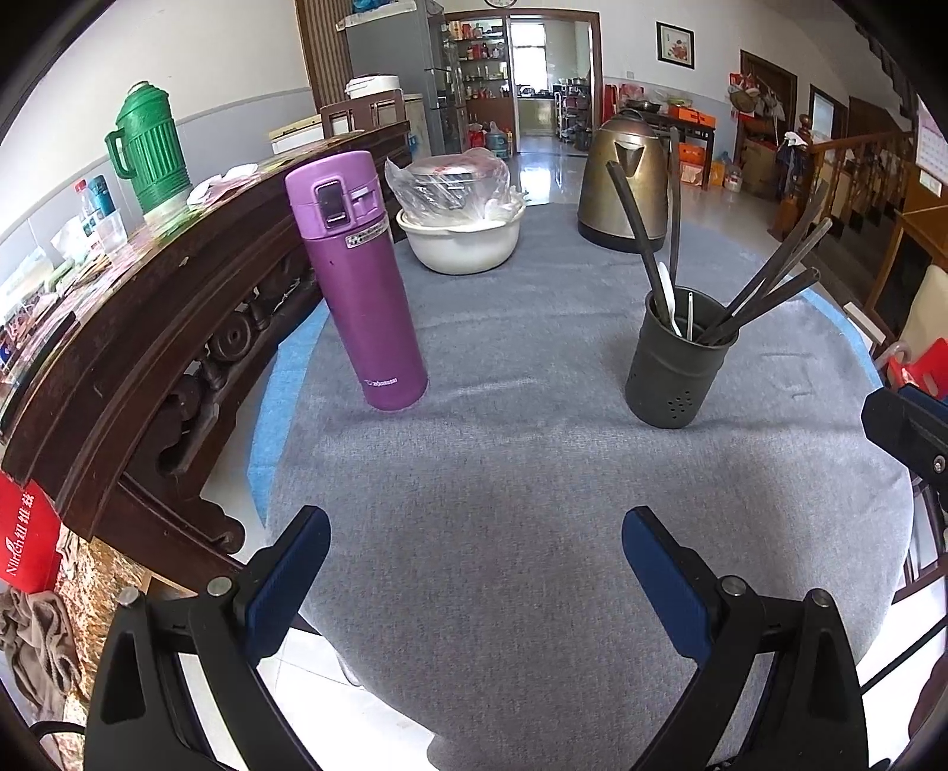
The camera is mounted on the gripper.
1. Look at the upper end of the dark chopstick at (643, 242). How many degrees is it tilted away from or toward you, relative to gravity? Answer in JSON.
{"direction": "toward", "degrees": 22}
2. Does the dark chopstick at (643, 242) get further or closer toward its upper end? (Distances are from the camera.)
Closer.
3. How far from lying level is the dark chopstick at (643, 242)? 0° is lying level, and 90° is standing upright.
60°.
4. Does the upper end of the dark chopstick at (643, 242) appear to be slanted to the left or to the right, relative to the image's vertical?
Left.
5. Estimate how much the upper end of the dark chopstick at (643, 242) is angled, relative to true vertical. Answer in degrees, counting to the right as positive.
-22
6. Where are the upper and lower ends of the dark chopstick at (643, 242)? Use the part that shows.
(611, 160) and (667, 327)
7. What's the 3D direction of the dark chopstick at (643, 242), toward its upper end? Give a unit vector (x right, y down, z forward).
(-0.55, -0.44, -0.71)
